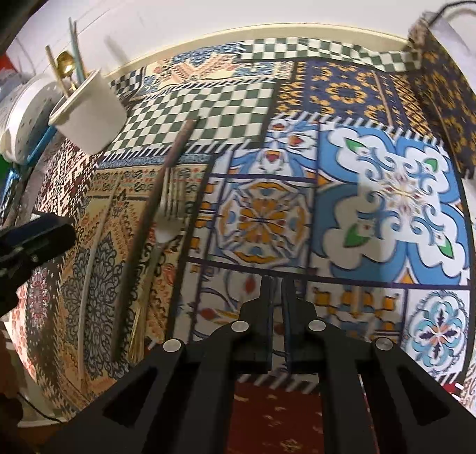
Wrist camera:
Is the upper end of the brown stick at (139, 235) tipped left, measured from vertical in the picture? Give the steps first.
Ends: upper (194, 117); lower (115, 361)
Result: No
